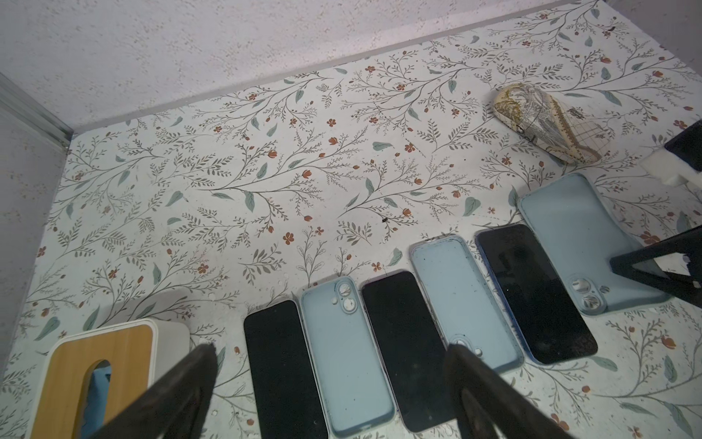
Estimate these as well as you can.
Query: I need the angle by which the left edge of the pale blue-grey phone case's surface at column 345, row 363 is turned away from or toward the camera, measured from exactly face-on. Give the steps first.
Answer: Normal (right, down, forward): (-0.04, -0.41, -0.91)
Result: Away by 3°.
